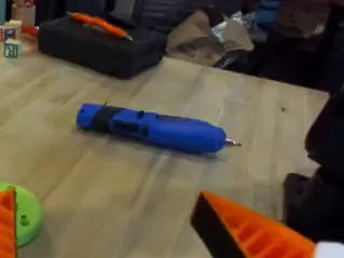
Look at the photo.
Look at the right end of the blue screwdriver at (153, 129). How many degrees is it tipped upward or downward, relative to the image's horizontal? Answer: 11° down
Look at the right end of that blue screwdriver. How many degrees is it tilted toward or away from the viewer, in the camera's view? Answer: 2° away
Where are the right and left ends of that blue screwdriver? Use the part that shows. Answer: (239, 146) and (77, 113)
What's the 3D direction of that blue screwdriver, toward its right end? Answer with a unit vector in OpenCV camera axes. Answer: [0.97, 0.23, 0.08]
